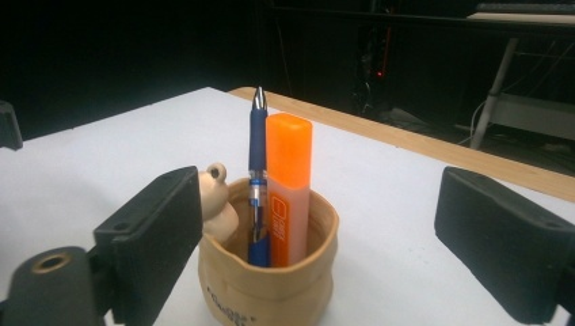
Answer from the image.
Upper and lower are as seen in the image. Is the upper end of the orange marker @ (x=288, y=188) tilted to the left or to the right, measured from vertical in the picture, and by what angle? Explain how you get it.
Ends: upper (x=290, y=113); lower (x=287, y=267)
Result: To the right by 1 degree
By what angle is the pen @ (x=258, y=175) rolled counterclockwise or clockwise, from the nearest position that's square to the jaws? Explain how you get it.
Ends: upper (x=257, y=86); lower (x=259, y=267)
Axis, lower to upper (right, down, forward): [-0.02, -0.99, 0.10]
Fingers: [0.00, -0.31, 0.95]
Result: Counterclockwise by 1 degree
